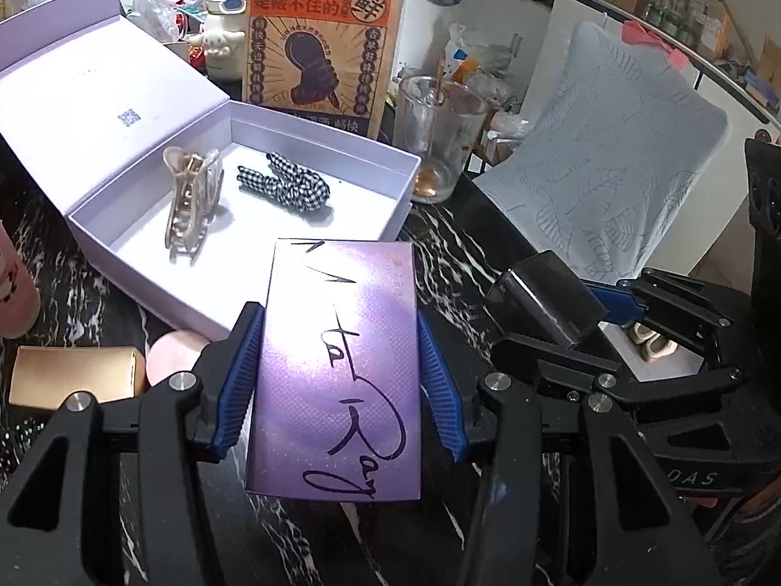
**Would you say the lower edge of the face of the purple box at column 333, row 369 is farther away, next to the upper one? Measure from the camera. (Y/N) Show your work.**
Normal (right, down, forward): [0.16, -0.40, -0.90]
Result: N

